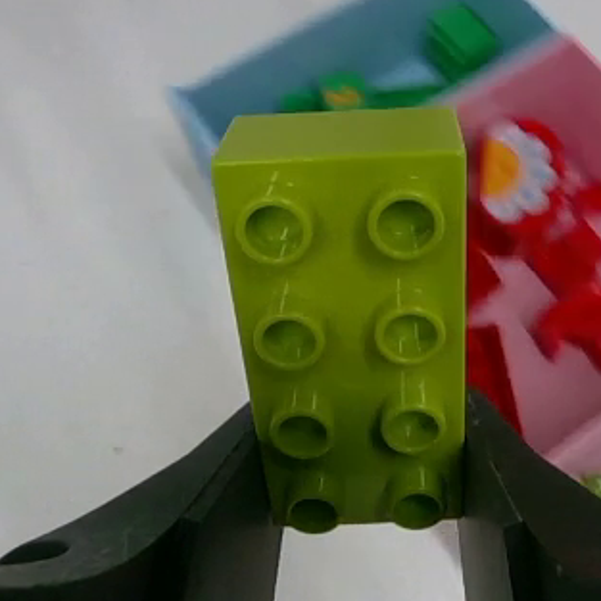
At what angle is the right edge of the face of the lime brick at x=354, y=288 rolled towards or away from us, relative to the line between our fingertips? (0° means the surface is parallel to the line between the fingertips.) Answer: away from us by 4 degrees
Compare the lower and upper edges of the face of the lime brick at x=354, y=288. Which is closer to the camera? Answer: the upper edge
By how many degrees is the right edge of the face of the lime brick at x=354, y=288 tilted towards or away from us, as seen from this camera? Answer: 0 degrees
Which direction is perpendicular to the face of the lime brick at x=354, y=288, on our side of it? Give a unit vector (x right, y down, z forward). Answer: (-0.05, 0.44, -0.90)
